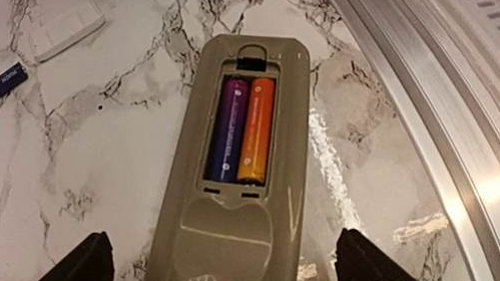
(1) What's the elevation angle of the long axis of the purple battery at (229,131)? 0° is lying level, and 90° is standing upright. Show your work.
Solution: Ends: upper (239,80); lower (220,182)
Axis, lower to upper (right, down, forward): (0.14, -0.89, 0.44)
Up: (-0.03, -0.45, -0.89)
Result: 0 degrees
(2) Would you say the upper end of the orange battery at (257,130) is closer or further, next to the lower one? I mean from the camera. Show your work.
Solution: Ends: upper (264,78); lower (251,183)
Axis, lower to upper (right, down, forward): (0.12, -0.89, 0.44)
Result: further
